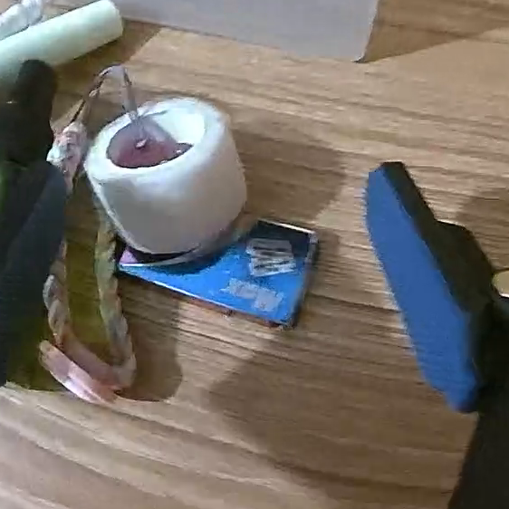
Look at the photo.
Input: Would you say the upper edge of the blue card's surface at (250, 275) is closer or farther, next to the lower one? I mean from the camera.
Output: Farther.
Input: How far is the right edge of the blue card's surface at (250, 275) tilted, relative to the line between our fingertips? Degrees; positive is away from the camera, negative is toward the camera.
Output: -4
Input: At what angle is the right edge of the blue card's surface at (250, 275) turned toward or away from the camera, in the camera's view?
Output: 0°.
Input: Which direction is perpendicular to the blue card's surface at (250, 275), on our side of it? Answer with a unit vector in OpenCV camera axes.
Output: [0.00, -0.36, -0.93]
